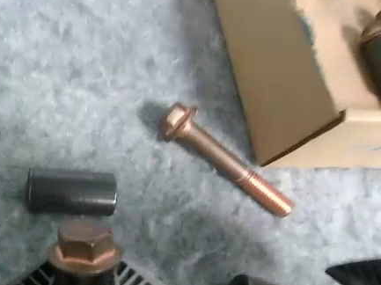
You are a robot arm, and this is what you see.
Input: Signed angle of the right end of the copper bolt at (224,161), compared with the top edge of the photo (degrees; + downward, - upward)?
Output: 39
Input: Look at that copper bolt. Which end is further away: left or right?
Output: The right end
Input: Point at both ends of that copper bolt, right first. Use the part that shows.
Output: (288,213) and (165,113)
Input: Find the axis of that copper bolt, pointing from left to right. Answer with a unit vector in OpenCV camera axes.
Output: x=0.75, y=0.62, z=0.21
